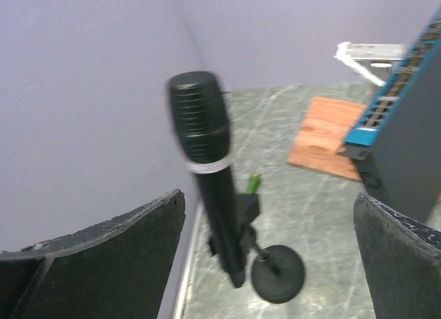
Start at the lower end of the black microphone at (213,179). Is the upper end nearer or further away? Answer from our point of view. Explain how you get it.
Ends: upper (190,72); lower (238,287)
Axis, lower to upper (right, down, forward): (-0.16, -0.84, -0.53)
Result: nearer

